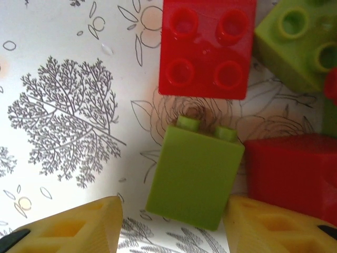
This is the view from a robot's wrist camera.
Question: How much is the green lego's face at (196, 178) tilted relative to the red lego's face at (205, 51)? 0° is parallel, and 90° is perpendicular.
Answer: 2 degrees

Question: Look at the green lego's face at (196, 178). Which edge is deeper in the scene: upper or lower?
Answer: The lower edge

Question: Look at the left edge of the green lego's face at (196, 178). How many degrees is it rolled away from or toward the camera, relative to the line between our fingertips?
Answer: 5 degrees away from the camera

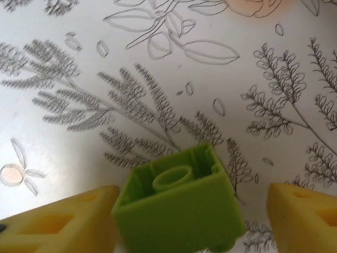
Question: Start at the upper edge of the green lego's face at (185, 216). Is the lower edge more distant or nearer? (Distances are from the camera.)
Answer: More distant

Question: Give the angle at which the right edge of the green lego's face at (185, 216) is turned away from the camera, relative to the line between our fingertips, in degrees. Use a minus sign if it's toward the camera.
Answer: 3

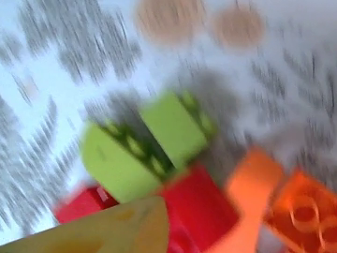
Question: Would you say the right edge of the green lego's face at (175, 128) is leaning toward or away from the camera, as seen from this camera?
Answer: Toward the camera

